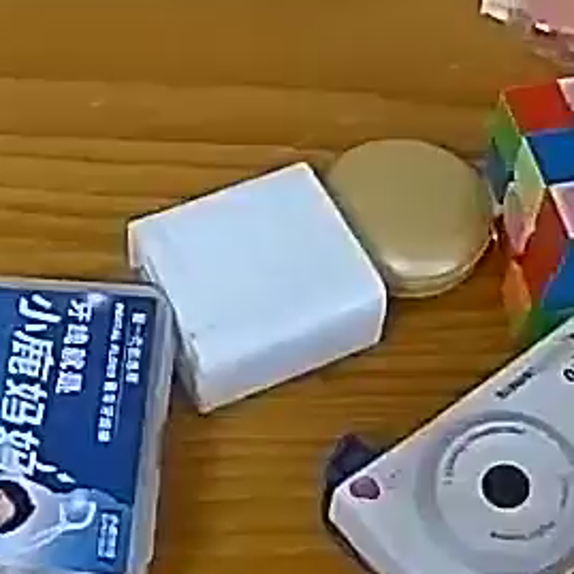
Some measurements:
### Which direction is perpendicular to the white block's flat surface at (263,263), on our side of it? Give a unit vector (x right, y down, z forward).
[0.06, -0.55, -0.83]

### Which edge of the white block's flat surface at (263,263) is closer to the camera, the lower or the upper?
Lower

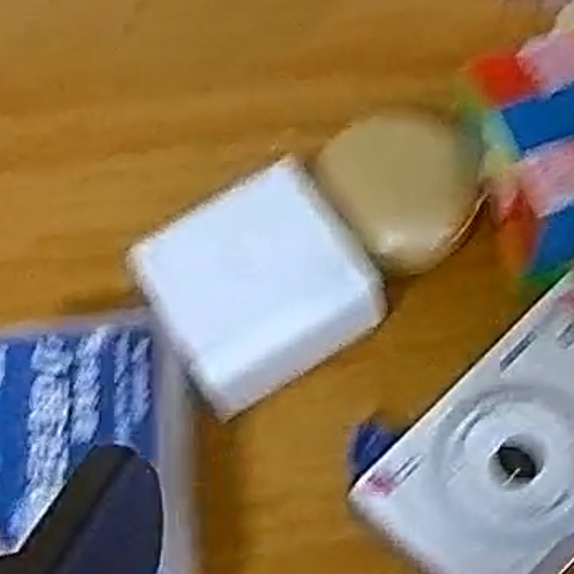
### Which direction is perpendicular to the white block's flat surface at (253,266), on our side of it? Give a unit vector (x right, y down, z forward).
[-0.14, -0.44, -0.88]

